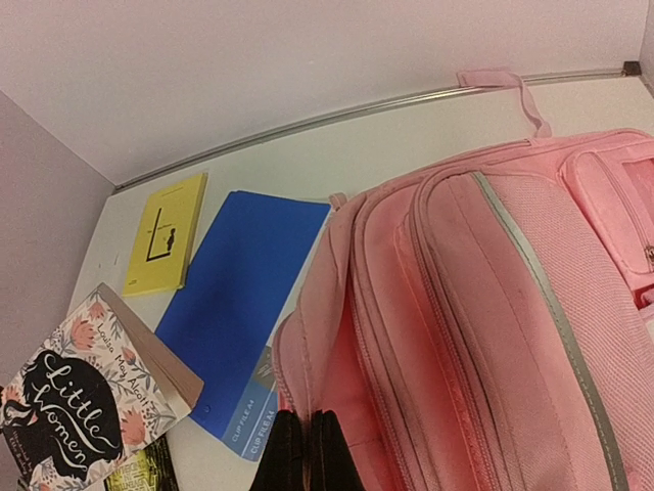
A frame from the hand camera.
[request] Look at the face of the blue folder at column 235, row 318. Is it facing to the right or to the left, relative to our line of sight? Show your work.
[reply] Normal (right, down, forward): [-0.39, -0.46, -0.79]
Result: To the left.
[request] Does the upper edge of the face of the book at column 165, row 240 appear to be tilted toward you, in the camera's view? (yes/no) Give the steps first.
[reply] Normal (right, down, forward): [-0.38, -0.45, -0.81]
Result: No.
